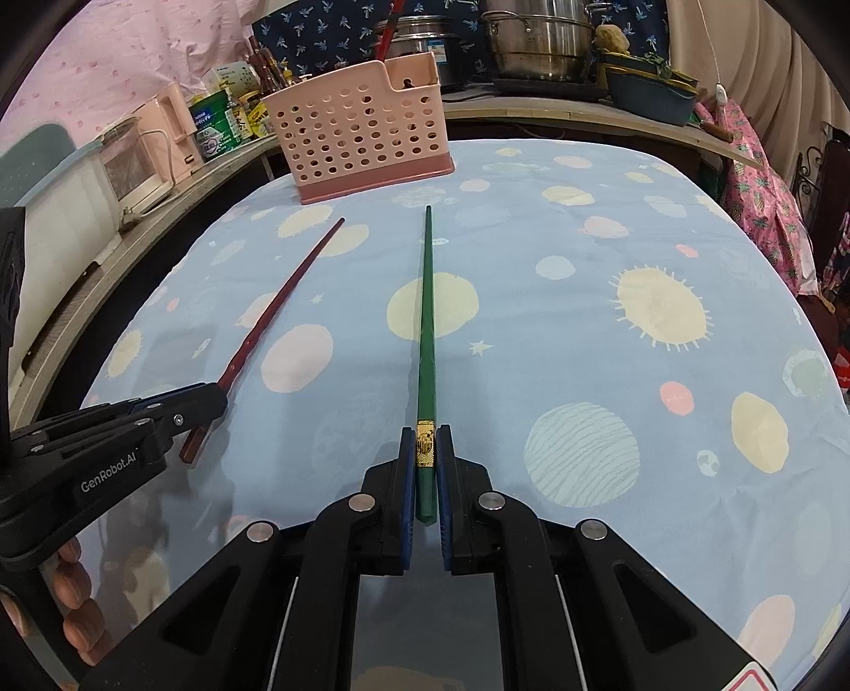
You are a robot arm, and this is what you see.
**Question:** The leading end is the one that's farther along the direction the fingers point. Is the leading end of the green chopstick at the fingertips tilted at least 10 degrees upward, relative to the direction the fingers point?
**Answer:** yes

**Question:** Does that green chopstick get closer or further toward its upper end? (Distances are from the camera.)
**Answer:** further

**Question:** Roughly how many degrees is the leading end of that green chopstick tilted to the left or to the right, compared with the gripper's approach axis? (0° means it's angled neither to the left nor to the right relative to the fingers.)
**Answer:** 1 degree to the right

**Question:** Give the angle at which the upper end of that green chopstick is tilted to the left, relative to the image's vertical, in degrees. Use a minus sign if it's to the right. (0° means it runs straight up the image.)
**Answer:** -1

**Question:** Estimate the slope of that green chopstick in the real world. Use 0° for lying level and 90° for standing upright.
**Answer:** 3 degrees

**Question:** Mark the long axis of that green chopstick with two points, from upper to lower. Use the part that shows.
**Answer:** [429, 205] and [425, 524]

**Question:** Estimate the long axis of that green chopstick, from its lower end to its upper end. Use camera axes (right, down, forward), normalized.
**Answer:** [0.01, -0.72, 0.70]

